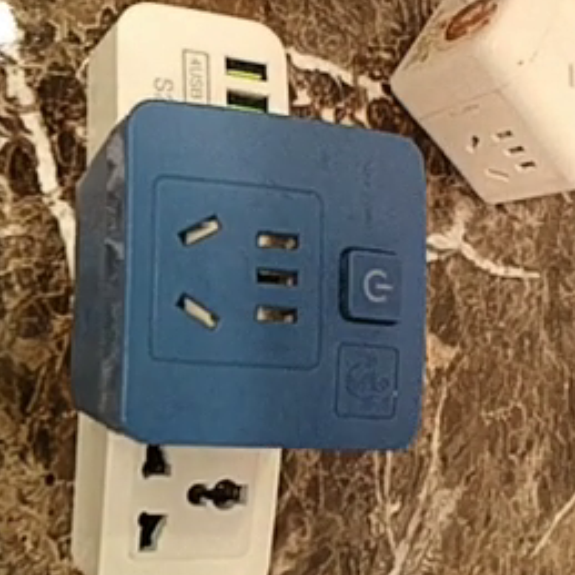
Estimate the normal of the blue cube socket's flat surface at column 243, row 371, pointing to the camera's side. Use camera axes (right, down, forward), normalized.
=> (0.41, -0.07, -0.91)
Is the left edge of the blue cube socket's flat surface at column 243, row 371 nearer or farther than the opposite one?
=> Nearer.
